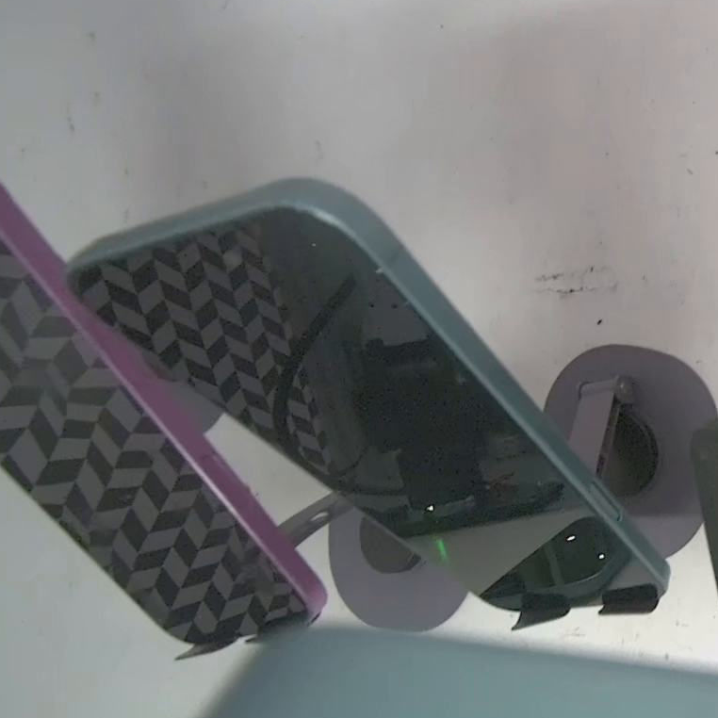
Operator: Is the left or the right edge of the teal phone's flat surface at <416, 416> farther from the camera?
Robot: left
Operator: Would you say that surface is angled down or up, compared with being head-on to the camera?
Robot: down
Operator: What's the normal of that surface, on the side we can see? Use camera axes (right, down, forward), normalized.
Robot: [-0.38, 0.68, -0.63]
